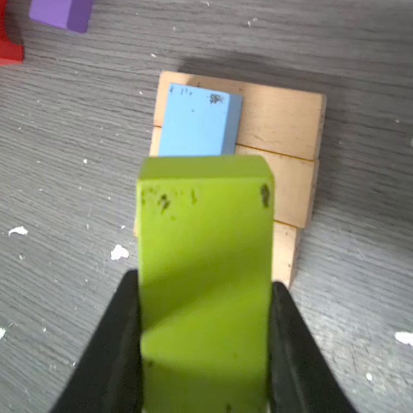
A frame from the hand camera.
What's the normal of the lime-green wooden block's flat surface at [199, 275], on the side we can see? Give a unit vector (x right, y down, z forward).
x=0.01, y=0.39, z=-0.92

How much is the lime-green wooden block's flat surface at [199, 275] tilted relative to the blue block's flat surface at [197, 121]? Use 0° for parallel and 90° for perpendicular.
28°

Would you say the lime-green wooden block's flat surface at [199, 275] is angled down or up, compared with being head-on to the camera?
down

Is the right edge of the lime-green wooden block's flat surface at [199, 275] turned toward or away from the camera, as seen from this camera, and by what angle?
0°

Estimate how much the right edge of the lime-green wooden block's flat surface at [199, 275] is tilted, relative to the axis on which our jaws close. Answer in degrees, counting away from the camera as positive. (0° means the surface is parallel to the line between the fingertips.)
2

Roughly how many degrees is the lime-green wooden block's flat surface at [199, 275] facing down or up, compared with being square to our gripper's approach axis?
up by 21°

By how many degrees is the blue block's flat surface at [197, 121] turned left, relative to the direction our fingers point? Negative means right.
28

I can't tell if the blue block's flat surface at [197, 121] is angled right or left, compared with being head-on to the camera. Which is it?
left

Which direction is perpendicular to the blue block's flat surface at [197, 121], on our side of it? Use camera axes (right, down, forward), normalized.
x=-0.43, y=0.19, z=-0.88

